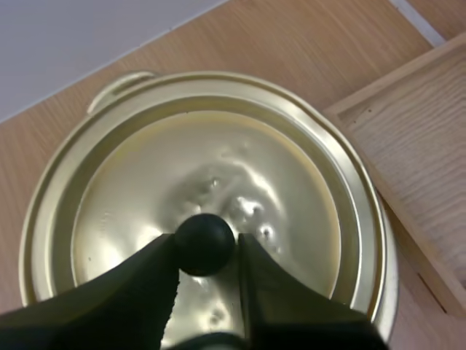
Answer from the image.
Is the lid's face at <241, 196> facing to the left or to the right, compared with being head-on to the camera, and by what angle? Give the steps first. Normal (right, down, forward): [0.01, -0.13, -0.99]
Result: 2° right.
